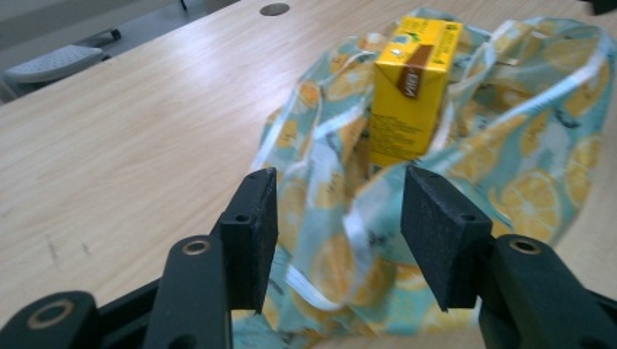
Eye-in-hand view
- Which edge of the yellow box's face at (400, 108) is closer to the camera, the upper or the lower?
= upper
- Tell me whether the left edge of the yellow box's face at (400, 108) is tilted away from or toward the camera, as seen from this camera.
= away
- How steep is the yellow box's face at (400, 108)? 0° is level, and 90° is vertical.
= 86 degrees
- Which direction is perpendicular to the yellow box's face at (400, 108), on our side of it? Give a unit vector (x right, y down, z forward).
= x=-0.39, y=0.67, z=-0.63
